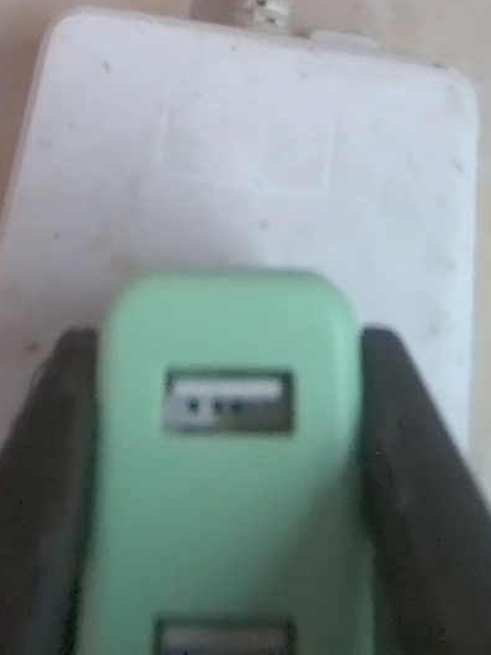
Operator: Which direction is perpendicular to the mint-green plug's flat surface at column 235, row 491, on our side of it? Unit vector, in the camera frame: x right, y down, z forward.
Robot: x=-0.03, y=0.08, z=-1.00
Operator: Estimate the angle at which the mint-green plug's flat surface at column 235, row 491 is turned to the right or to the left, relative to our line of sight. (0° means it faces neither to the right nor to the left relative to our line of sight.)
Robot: Left by 3°.
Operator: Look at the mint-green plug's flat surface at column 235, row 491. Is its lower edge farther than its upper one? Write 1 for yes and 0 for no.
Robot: 1
